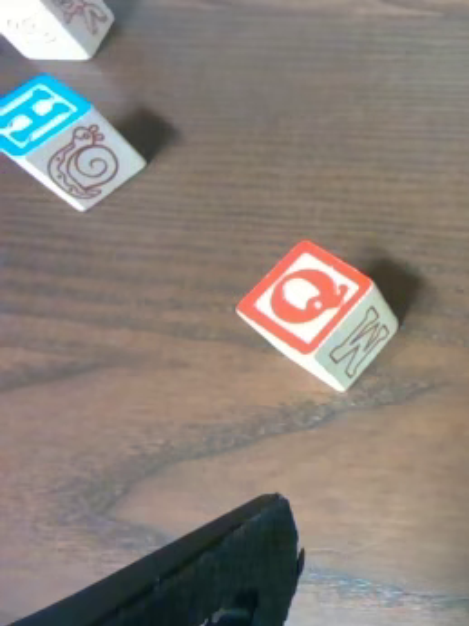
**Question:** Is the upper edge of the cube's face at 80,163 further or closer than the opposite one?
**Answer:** closer

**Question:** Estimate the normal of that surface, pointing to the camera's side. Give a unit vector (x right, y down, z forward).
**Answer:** (0.58, 0.51, -0.63)

